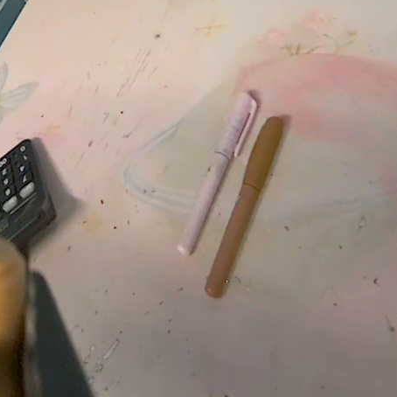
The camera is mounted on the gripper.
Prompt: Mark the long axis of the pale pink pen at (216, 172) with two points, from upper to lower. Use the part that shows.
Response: (250, 93) and (182, 253)

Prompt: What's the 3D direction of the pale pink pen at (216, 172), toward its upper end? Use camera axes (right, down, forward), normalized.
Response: x=0.43, y=-0.85, z=0.29

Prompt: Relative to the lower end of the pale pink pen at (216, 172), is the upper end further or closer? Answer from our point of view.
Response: Further.

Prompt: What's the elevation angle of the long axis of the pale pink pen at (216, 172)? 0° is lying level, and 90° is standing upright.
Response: 1°.

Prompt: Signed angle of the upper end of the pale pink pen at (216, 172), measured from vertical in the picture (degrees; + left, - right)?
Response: -23

